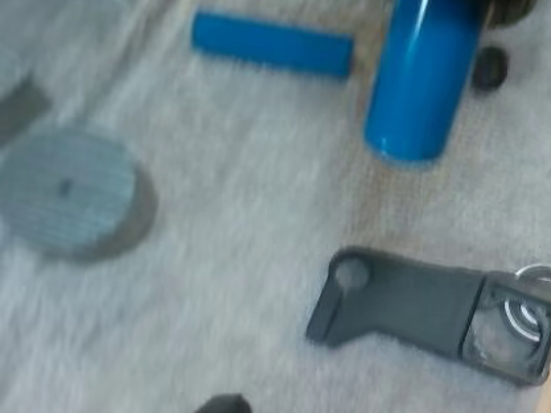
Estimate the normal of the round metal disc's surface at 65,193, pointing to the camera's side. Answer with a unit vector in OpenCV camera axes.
x=-0.12, y=-0.25, z=-0.96
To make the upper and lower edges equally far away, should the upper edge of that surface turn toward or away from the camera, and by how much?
turn it toward the camera by 16°
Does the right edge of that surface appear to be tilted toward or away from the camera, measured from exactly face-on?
toward
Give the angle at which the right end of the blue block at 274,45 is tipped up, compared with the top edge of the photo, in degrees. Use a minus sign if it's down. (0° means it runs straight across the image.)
-10
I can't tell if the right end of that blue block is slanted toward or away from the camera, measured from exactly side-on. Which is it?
toward
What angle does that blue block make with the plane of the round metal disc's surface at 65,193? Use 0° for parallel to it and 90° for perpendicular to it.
1°
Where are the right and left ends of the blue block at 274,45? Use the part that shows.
352,59 and 191,30
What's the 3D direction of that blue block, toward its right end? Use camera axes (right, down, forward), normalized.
x=0.98, y=0.17, z=-0.14
